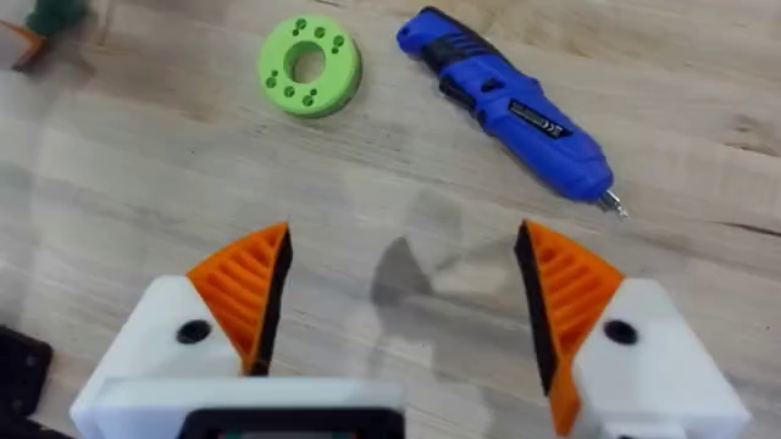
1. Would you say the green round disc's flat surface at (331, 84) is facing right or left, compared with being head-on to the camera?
left
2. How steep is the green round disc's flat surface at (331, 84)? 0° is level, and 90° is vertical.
0 degrees
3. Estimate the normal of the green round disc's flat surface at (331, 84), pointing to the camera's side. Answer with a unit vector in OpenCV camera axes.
(-0.17, -0.06, -0.98)
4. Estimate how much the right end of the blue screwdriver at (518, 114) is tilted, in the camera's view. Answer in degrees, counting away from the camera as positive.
-11
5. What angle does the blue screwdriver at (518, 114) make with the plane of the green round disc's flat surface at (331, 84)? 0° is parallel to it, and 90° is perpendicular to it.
3 degrees
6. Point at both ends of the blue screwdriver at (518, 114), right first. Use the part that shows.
(625, 217) and (413, 13)
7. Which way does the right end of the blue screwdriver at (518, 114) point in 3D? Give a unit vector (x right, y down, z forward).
(0.65, 0.73, -0.20)
